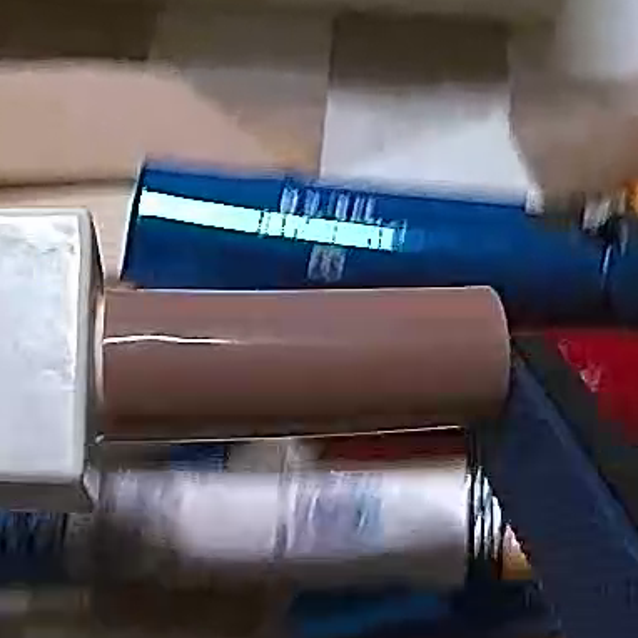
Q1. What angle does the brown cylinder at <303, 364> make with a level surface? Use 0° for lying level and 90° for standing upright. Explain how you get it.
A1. Ends: right <509, 343>; left <95, 377>
Axis, left to right (right, down, forward): x=0.98, y=-0.07, z=0.19
Up: x=0.03, y=-0.34, z=-0.94
Result: 7 deg

